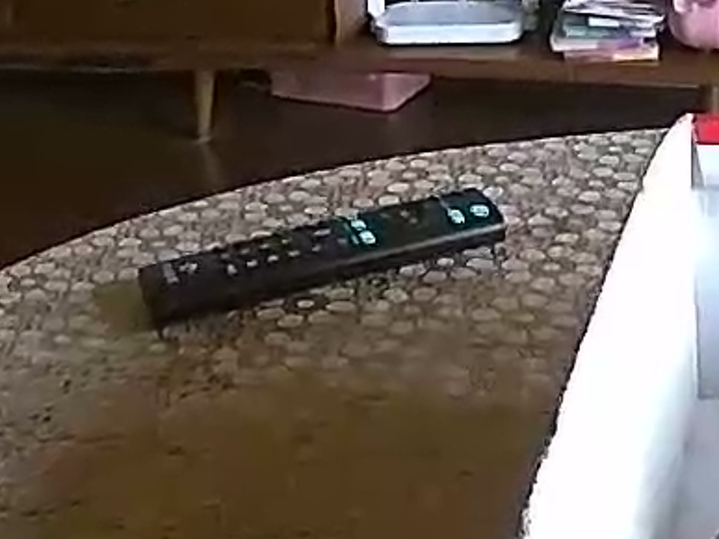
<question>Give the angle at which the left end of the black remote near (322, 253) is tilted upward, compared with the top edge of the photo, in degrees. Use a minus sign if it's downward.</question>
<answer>-14</answer>
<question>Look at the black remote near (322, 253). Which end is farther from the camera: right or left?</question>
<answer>Right</answer>
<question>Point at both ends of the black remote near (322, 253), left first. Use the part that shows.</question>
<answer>(141, 300) and (504, 207)</answer>
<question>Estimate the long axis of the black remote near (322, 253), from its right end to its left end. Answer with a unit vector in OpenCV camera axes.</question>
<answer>[-0.94, 0.24, -0.24]</answer>
